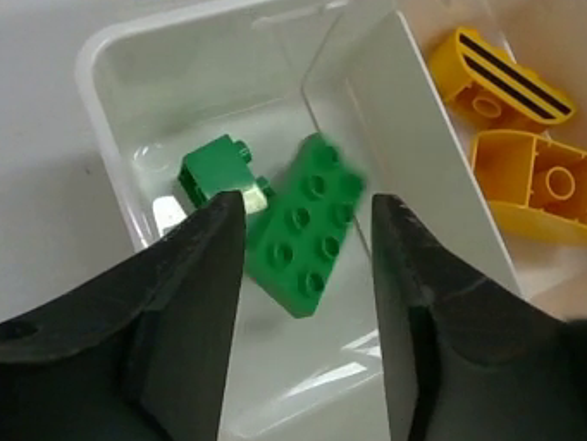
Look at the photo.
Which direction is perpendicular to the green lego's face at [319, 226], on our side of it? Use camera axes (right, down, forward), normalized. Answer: x=0.49, y=-0.14, z=-0.86
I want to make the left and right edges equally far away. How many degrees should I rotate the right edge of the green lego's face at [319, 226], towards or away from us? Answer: Turn it 32° towards us.
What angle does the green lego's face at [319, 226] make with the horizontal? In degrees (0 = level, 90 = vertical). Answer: 16°.
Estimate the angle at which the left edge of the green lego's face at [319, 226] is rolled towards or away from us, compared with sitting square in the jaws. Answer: 34° towards us.
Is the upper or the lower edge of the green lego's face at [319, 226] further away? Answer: The upper edge.
